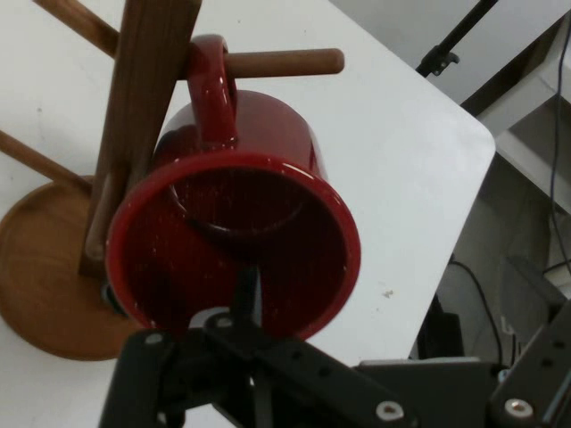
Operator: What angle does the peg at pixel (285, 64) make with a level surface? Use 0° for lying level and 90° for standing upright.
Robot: 30 degrees
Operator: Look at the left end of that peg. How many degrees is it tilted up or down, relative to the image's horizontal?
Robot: 2 degrees down
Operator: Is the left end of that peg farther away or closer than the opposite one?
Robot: farther away
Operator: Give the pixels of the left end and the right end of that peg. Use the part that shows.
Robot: (226, 65) and (344, 62)
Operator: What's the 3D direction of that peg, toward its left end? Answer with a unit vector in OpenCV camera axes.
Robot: (-0.99, -0.01, 0.16)
